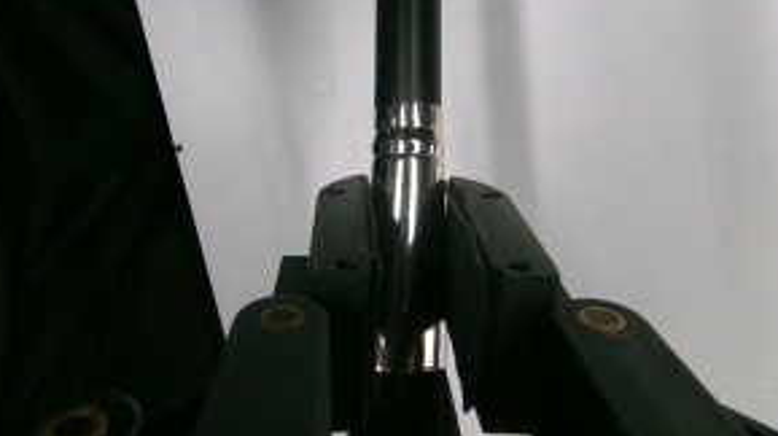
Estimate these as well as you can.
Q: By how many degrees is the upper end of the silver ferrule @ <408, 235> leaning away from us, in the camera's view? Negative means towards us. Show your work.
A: Ends: upper <410, 103>; lower <405, 371>
Axis, lower to upper (right, down, forward): x=0.02, y=-1.00, z=0.02
Result: 0
